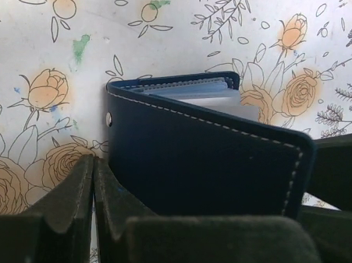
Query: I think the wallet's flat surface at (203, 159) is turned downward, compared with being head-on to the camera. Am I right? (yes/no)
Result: yes
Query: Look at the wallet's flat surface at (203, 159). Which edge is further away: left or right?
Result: the left edge
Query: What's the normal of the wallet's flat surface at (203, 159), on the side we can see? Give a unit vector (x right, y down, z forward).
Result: x=-0.69, y=0.22, z=-0.69
